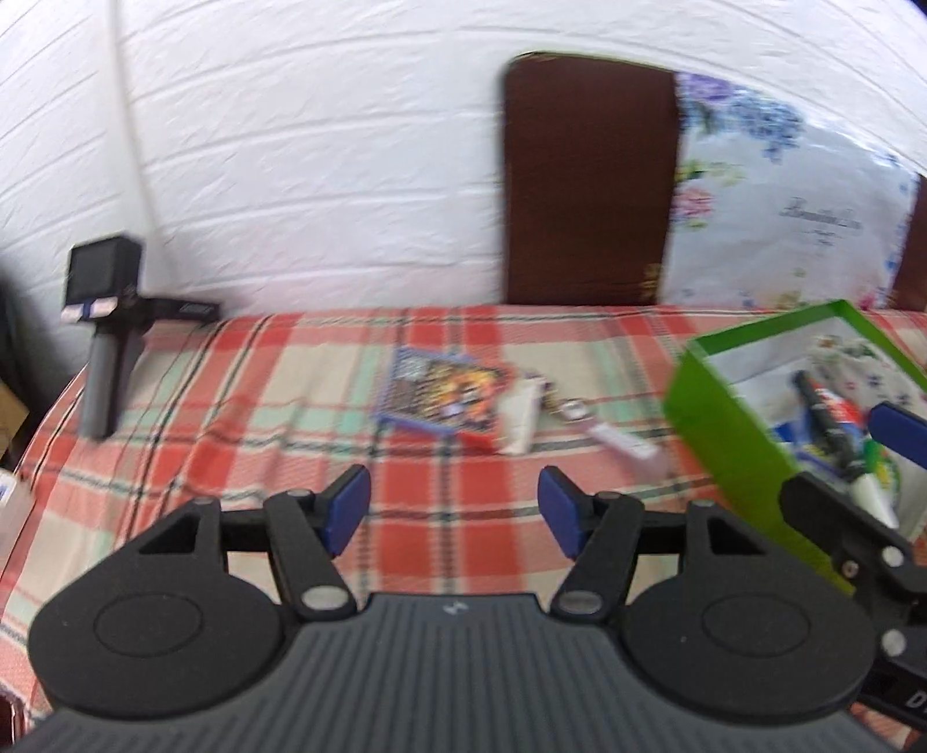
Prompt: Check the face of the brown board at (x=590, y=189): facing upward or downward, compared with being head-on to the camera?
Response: Down.

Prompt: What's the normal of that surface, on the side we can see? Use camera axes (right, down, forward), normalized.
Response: [-0.01, 0.63, -0.78]

